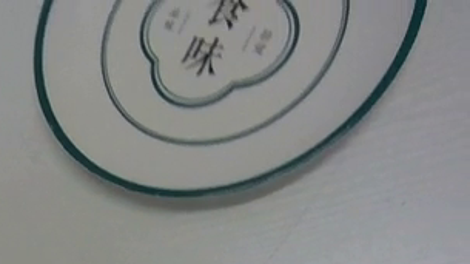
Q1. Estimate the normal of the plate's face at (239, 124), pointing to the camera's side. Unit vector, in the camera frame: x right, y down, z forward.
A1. x=-0.06, y=-0.45, z=-0.89

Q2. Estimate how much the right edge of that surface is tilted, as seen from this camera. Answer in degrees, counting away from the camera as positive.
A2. -4

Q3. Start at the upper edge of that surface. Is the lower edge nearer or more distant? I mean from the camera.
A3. nearer

